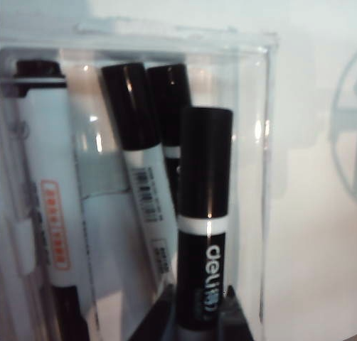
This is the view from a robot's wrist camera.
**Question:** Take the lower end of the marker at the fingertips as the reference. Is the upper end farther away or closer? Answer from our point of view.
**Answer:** closer

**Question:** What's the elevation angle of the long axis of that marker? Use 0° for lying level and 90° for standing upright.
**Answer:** 7 degrees

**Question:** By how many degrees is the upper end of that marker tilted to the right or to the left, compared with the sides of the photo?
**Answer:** 3 degrees to the right

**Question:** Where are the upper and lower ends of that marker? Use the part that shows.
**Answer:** 208,107 and 195,338

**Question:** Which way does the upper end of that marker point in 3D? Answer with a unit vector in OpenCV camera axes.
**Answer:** (0.05, -0.99, -0.09)

